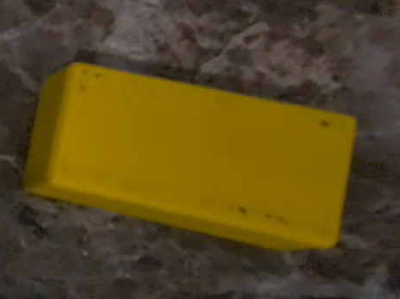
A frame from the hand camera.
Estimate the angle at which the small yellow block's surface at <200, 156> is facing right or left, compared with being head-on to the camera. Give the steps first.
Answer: Normal (right, down, forward): (0.58, -0.16, -0.80)
Result: 36° right
